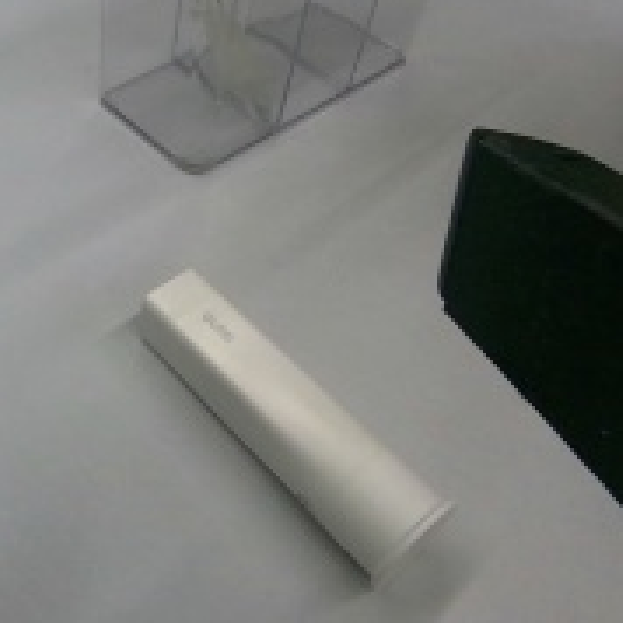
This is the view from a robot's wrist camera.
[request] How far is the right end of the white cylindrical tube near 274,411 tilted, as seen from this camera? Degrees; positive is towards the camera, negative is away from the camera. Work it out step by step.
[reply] Ends: right 417,544; left 151,297
Axis, left to right (right, down, forward): [0.73, 0.60, -0.32]
Result: 17
